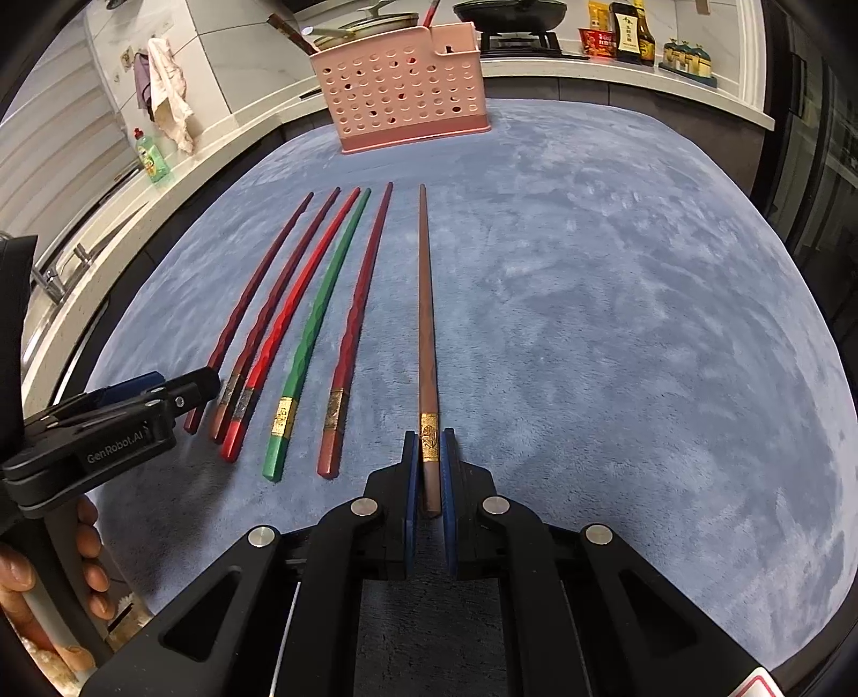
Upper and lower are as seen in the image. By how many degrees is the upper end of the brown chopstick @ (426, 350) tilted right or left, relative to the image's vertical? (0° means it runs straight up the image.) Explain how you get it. Ends: upper (422, 185); lower (432, 516)
Result: left by 2 deg
